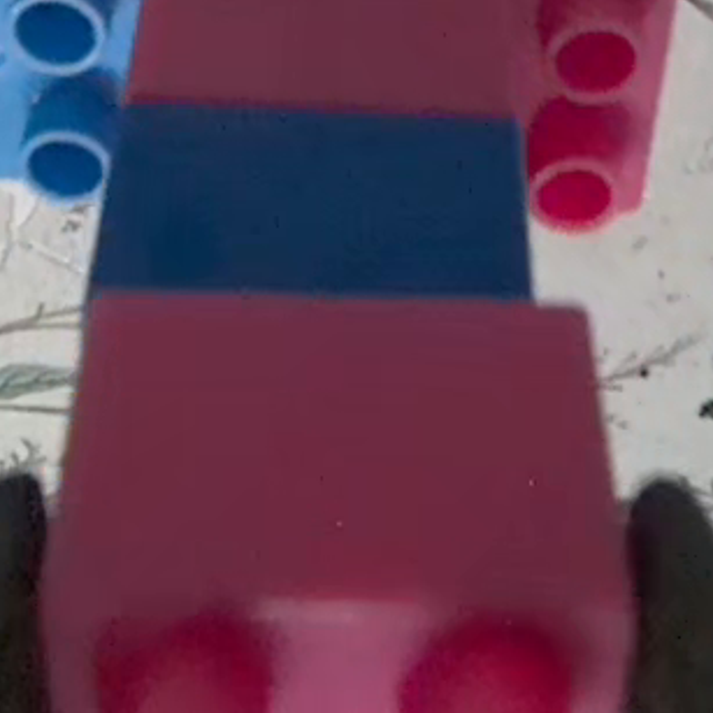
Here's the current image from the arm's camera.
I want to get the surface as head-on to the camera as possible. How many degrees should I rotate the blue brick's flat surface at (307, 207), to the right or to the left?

Turn it 1 degree to the left.

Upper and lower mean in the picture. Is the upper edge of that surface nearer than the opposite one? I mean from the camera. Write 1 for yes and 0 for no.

0

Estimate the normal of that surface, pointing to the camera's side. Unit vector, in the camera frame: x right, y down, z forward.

x=0.04, y=-0.65, z=-0.76

